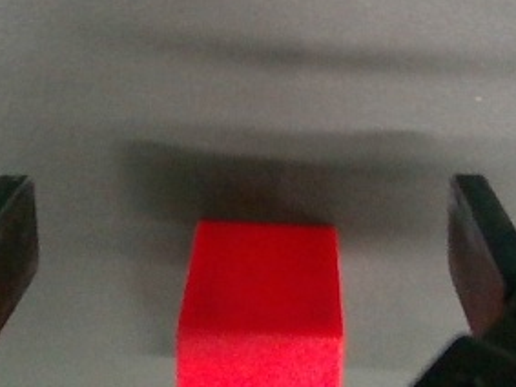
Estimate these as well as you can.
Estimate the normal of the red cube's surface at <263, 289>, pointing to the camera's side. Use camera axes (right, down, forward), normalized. x=0.03, y=-0.84, z=-0.55
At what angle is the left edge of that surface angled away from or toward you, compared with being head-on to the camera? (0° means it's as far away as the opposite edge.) 3 degrees toward me
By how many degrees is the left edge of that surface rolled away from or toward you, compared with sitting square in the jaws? 3 degrees toward me
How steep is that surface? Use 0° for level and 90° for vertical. 89 degrees
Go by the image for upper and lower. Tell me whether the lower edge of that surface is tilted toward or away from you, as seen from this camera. Toward me
